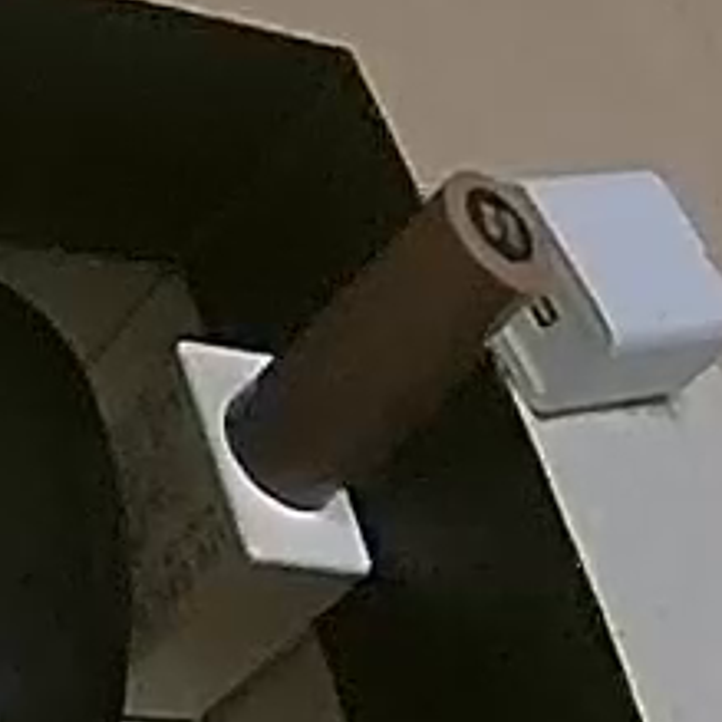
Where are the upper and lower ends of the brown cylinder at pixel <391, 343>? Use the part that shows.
<524, 202> and <256, 483>
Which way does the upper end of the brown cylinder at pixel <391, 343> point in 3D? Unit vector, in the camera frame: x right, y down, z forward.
[0.59, -0.57, -0.58]
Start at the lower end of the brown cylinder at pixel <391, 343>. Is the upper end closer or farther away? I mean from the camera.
closer
